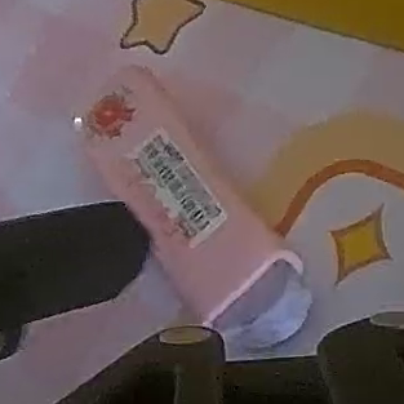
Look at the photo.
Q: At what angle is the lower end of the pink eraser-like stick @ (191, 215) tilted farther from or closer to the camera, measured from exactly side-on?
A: closer to the camera by 35 degrees
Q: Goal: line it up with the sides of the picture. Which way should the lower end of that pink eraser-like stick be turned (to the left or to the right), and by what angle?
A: turn it to the left by 33 degrees
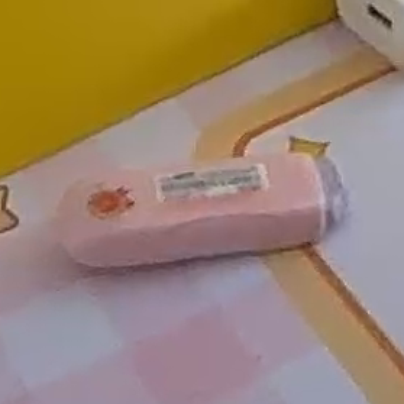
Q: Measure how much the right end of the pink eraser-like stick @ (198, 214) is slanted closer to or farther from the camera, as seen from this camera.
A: farther from the camera by 5 degrees
